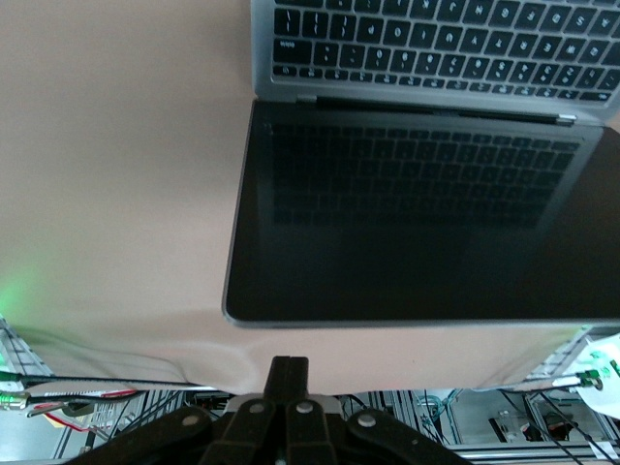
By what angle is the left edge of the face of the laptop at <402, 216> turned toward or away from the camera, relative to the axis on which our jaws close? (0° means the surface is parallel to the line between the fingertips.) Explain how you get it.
Normal (right, down, forward): (0.10, -0.67, -0.73)
Line between the fingertips: (1.00, -0.02, -0.01)
Result: 7 degrees toward the camera
